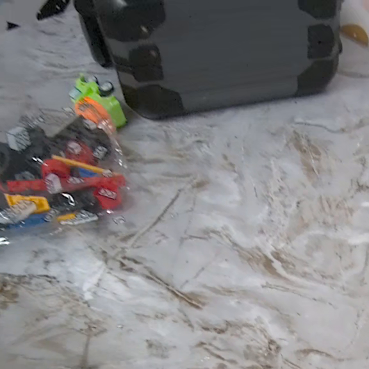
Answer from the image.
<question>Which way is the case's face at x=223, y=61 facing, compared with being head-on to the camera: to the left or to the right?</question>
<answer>Right.</answer>
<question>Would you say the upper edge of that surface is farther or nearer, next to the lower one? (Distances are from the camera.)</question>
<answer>Nearer.</answer>
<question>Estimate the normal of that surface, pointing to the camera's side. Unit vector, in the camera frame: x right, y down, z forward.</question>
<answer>[0.19, 0.56, -0.81]</answer>
